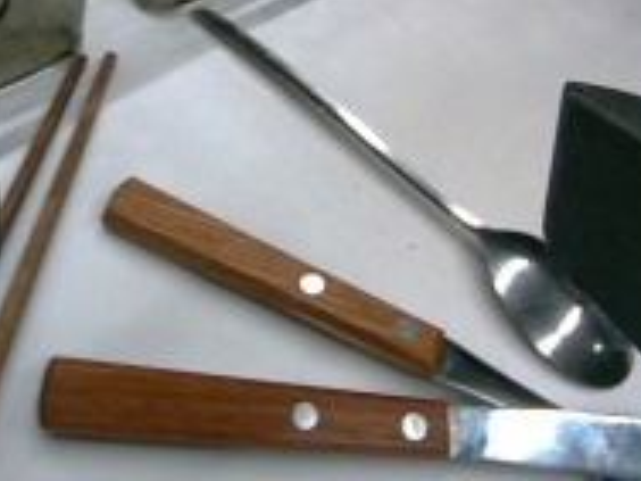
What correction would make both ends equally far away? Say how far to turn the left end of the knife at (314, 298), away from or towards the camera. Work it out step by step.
Ends: left (111, 198); right (547, 411)
Axis, right to left (right, down, forward): (-0.91, -0.41, -0.03)
Result: Turn it 3° away from the camera.

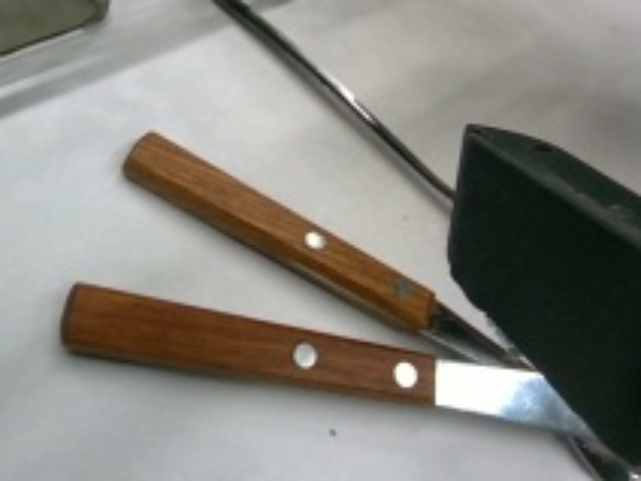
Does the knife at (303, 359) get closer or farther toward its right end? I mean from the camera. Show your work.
Ends: right (590, 408); left (63, 317)
Axis, left to right (right, down, forward): (0.93, 0.16, 0.34)
Result: Farther.

